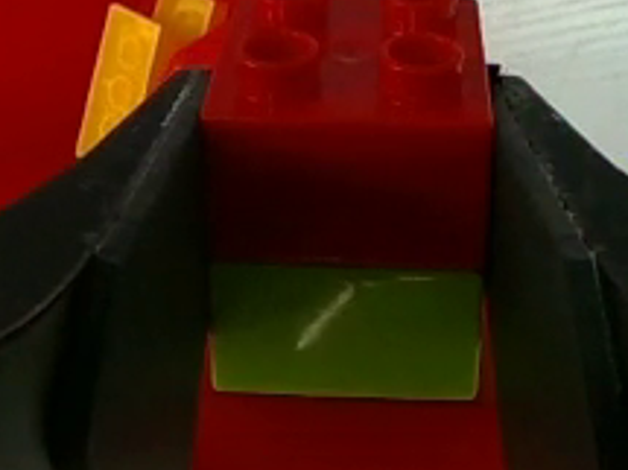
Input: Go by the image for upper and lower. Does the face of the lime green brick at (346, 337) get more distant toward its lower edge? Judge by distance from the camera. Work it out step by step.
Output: Normal (right, down, forward): [-0.08, 0.60, -0.80]
Result: Yes.
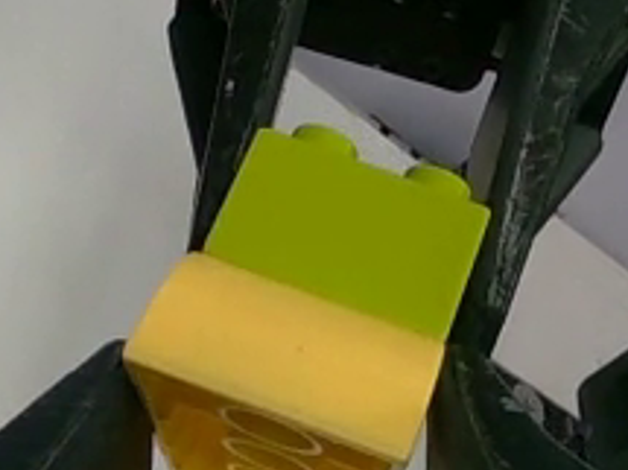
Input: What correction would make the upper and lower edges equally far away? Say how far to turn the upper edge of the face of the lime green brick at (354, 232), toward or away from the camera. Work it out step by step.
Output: Normal (right, down, forward): [0.04, -0.41, -0.91]
Result: Turn it 24 degrees toward the camera.
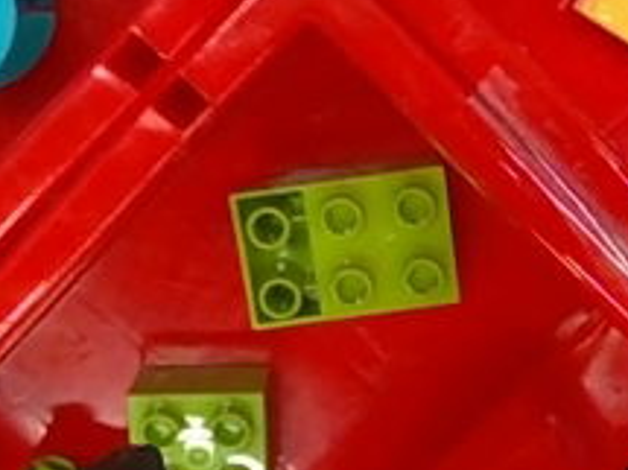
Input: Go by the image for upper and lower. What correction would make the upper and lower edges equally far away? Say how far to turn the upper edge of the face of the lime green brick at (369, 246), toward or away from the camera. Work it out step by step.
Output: Normal (right, down, forward): [-0.05, 0.18, -0.98]
Result: Turn it 11 degrees away from the camera.
